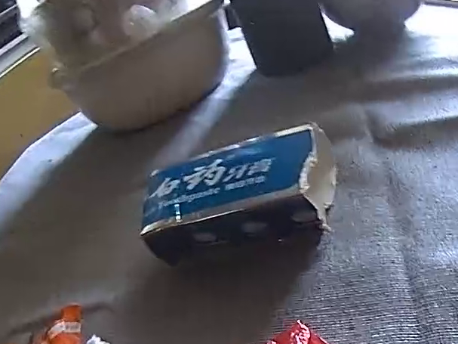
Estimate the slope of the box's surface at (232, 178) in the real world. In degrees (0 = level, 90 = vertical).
5°.
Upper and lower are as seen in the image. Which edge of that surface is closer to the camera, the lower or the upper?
Lower.
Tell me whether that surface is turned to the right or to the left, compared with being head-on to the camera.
Left.
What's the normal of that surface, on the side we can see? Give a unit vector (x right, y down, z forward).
x=-0.38, y=-0.75, z=-0.54
